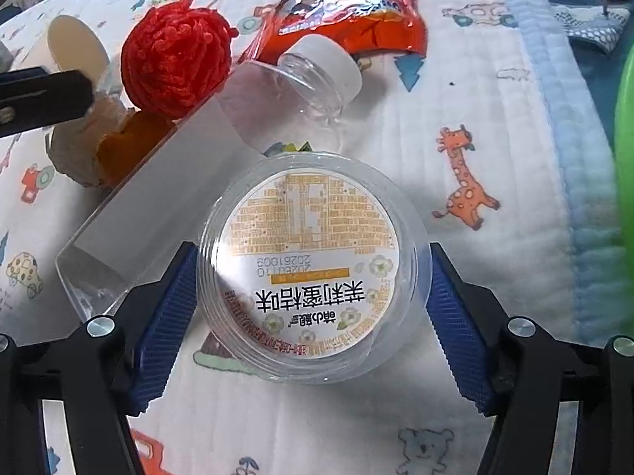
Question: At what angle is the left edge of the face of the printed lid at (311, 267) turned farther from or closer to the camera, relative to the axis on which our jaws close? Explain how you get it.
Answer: Normal (right, down, forward): x=-0.05, y=-0.09, z=-0.99
Line between the fingertips: x=1.00, y=0.00, z=0.02
Result: Farther by 4 deg.

